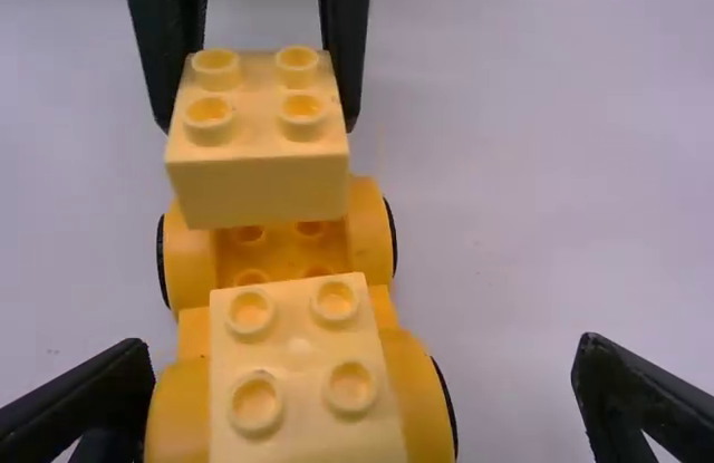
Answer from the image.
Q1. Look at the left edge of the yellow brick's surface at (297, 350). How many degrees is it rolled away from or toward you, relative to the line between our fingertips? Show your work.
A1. Normal (right, down, forward): [0.07, -0.61, -0.79]
Line between the fingertips: [1.00, -0.01, -0.01]
Result: toward by 5°

